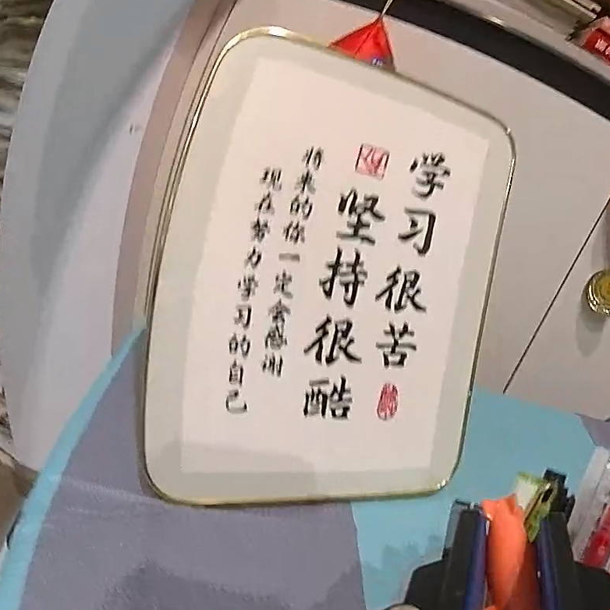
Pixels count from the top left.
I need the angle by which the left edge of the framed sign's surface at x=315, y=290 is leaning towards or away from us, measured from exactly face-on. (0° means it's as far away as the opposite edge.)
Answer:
18° towards
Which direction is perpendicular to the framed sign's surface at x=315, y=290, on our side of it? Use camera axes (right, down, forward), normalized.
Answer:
x=0.28, y=0.04, z=-0.96
